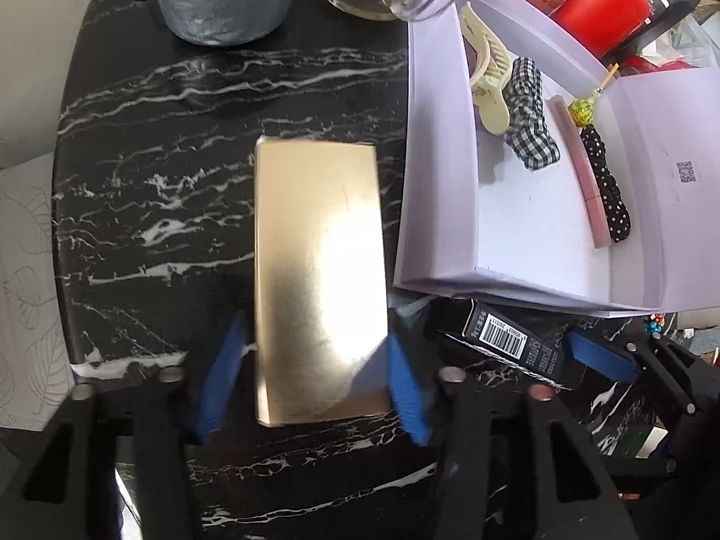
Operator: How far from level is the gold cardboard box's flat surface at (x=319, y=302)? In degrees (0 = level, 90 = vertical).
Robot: 2 degrees.
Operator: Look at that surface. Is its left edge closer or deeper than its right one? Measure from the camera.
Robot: Closer.
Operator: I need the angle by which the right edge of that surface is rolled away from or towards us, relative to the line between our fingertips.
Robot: Away by 9 degrees.
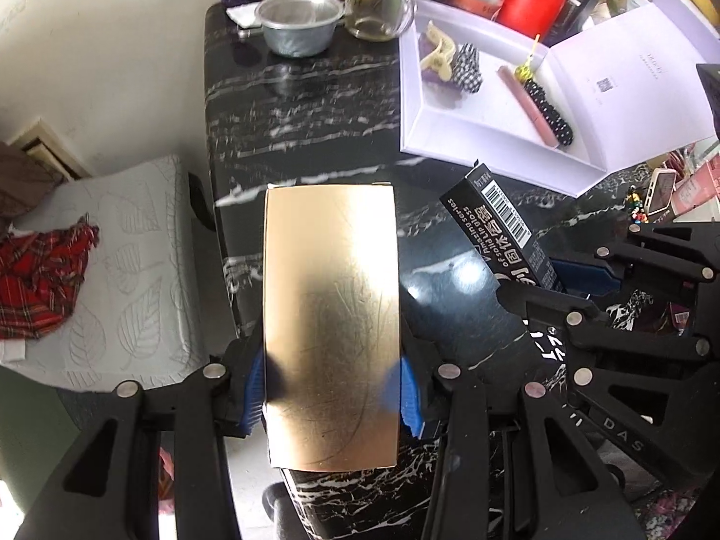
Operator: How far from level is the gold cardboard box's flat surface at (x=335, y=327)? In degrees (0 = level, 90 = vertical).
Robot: 7 degrees.
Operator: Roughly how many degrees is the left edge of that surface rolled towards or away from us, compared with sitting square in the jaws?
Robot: 0 degrees.
